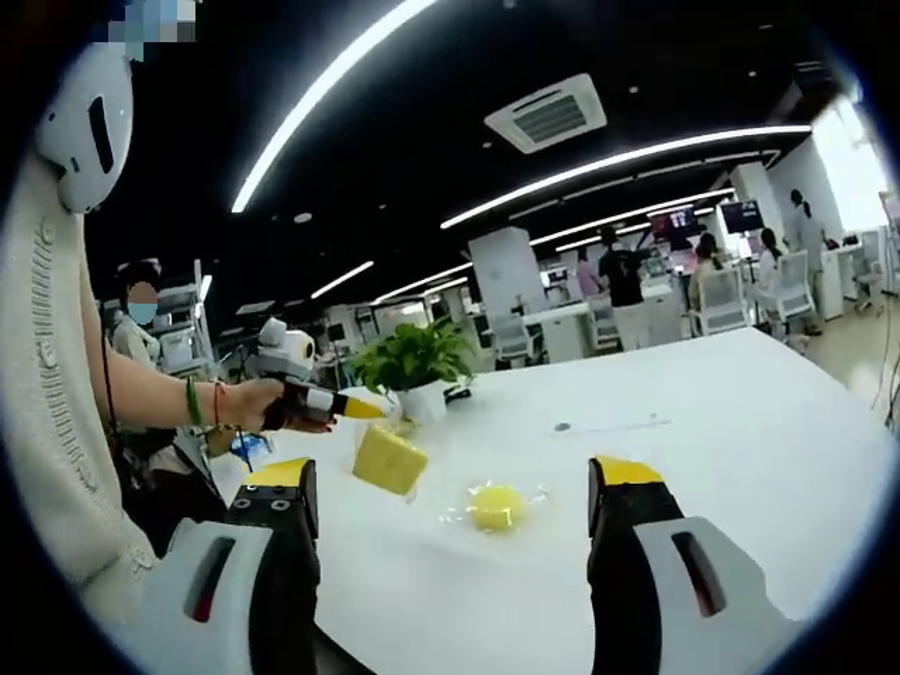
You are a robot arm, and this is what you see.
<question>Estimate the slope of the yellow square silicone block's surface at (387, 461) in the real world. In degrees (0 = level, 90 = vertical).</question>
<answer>73 degrees</answer>
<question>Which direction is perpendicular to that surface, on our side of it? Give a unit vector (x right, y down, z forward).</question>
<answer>(0.09, -0.25, -0.96)</answer>
